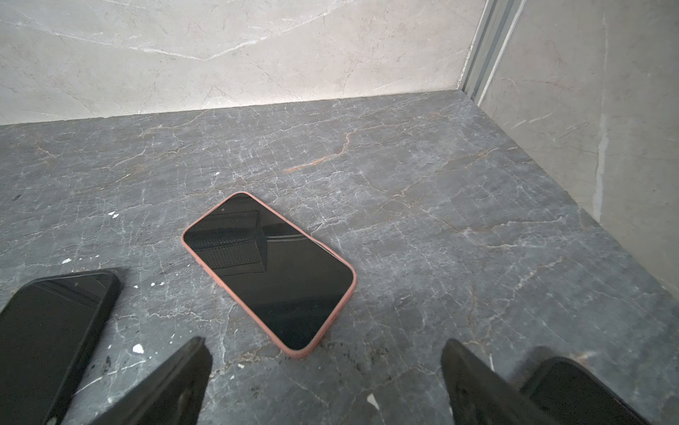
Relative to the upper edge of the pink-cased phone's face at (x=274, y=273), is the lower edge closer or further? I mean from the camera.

Closer

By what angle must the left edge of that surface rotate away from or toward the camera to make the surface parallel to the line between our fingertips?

Turn it toward the camera by 3 degrees

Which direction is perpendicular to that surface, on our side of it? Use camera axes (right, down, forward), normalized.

[0.00, -0.66, -0.75]

